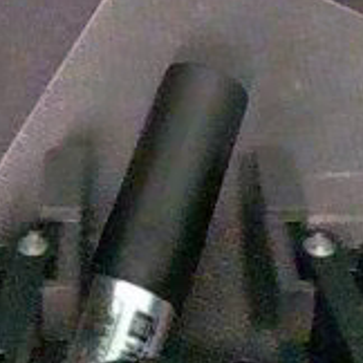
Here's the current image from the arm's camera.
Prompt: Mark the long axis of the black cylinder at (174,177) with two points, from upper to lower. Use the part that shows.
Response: (213,70) and (134,290)

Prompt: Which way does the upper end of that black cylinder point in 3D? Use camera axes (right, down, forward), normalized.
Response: x=0.33, y=-0.89, z=0.32

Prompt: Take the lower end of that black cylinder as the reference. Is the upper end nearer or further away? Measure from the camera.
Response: Further away

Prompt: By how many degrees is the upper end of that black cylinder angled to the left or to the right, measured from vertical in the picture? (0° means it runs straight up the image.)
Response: Right by 20°

